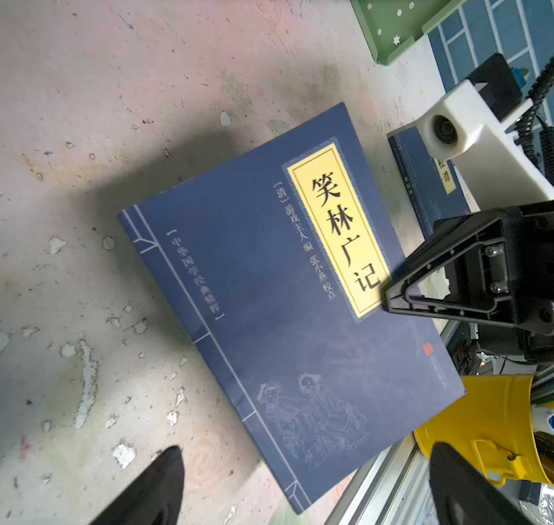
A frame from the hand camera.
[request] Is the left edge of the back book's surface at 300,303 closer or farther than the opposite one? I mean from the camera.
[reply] closer
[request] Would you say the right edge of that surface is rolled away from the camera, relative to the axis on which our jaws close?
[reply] yes
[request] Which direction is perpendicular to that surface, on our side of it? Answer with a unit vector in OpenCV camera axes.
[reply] (0.18, -0.02, -0.98)
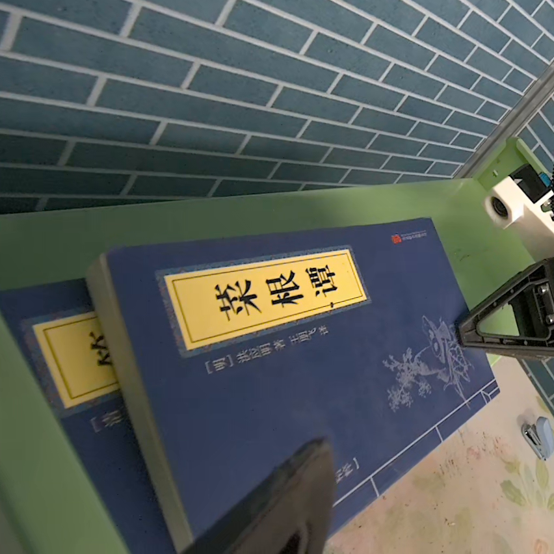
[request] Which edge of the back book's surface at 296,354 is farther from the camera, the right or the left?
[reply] right
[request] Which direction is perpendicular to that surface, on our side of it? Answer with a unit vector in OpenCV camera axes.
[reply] (0.47, -0.36, -0.81)
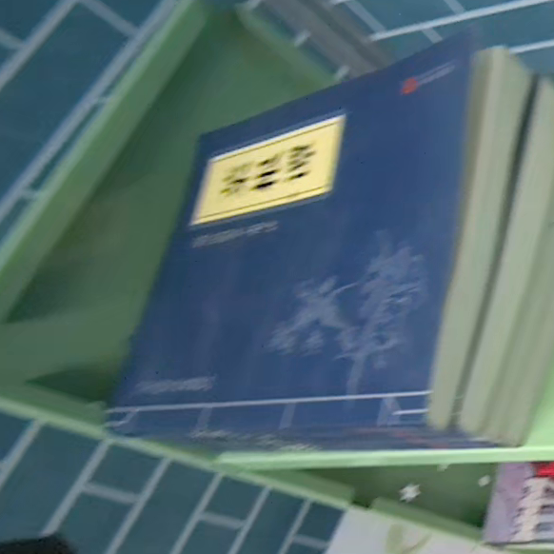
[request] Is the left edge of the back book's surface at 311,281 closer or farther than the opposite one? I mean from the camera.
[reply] farther
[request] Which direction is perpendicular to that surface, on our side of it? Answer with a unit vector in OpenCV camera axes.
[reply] (-0.86, -0.30, -0.40)
